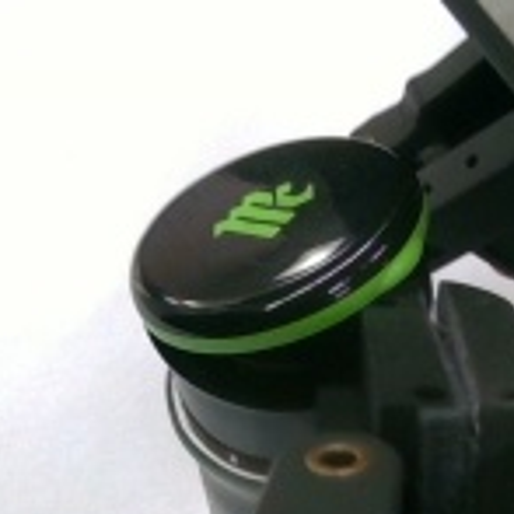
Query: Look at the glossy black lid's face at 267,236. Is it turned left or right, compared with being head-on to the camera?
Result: left
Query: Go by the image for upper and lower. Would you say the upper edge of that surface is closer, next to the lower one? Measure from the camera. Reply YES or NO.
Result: NO
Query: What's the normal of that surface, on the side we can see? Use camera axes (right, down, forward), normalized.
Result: [-0.26, -0.75, -0.61]
